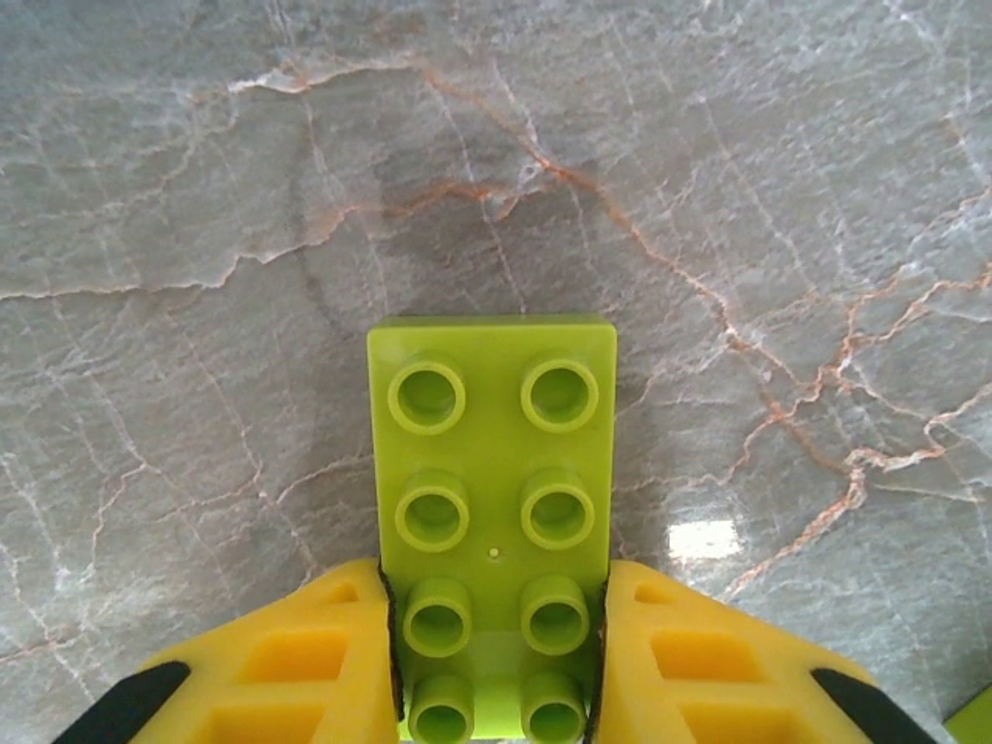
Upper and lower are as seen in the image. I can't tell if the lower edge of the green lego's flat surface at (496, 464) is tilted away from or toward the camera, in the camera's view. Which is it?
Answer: away
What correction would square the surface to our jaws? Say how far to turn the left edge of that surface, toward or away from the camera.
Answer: turn it away from the camera by 1 deg
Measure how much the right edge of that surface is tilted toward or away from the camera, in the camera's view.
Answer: away by 1 deg
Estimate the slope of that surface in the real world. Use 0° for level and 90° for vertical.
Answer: 1 deg
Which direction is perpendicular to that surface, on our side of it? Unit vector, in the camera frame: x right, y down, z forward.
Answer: [0.01, 0.22, -0.97]
